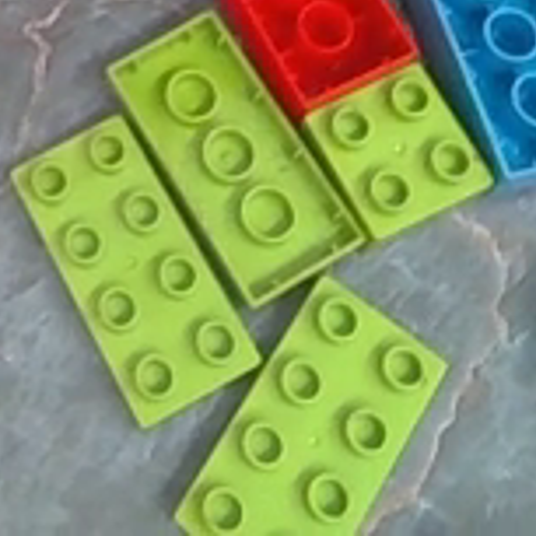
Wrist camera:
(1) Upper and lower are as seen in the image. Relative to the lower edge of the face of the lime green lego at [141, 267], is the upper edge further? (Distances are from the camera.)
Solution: Yes
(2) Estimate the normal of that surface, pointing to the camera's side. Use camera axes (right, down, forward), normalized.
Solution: (0.11, -0.15, -0.98)
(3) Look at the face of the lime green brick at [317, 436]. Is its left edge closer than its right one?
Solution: Yes
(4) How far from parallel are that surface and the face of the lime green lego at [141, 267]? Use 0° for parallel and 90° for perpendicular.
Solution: 1 degree
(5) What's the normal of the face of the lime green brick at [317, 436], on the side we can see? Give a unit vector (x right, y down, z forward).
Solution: (0.12, -0.15, -0.98)
